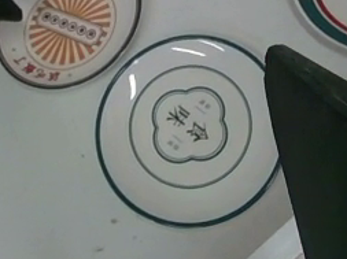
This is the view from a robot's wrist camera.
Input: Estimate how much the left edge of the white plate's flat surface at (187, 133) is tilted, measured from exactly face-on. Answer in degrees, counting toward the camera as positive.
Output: -13
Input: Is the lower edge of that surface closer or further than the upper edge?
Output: Closer.
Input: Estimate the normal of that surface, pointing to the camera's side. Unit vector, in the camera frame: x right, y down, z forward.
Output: x=-0.24, y=-0.24, z=-0.94
